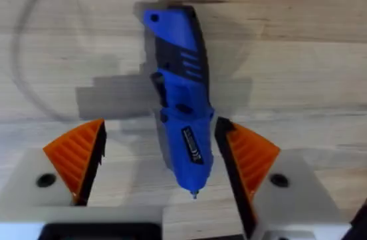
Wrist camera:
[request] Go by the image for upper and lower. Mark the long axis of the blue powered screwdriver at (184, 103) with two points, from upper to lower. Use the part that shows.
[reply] (171, 5) and (195, 198)
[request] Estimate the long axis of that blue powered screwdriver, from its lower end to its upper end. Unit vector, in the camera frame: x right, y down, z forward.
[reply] x=-0.11, y=-0.88, z=-0.46
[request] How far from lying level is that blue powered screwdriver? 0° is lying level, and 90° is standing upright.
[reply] 4°.
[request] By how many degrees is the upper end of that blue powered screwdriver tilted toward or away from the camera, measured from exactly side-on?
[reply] 27° toward.
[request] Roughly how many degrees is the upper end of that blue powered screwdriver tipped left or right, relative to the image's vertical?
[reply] 7° left.
